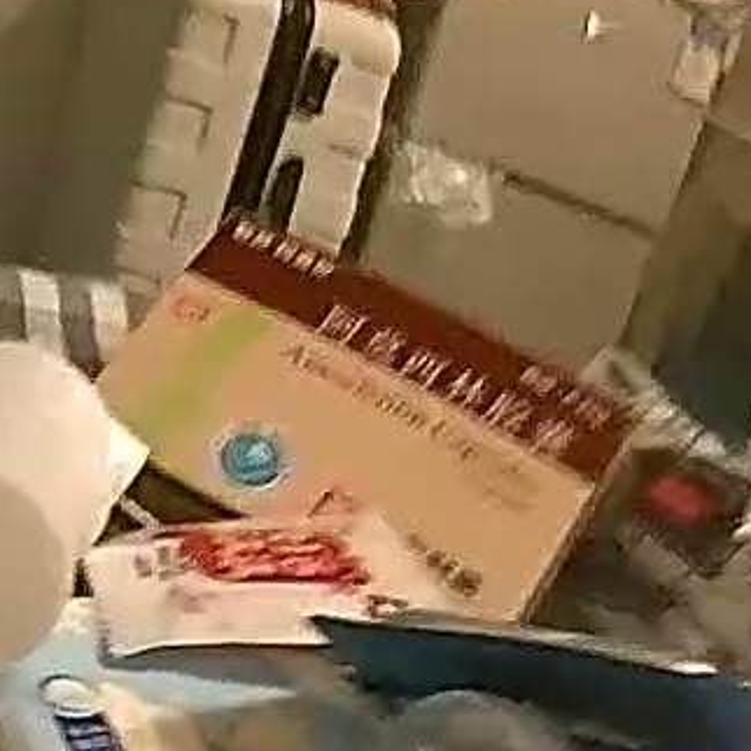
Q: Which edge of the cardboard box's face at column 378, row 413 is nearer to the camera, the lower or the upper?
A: Lower.
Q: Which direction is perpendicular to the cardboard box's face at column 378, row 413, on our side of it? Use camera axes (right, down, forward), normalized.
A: [0.07, -0.60, -0.80]
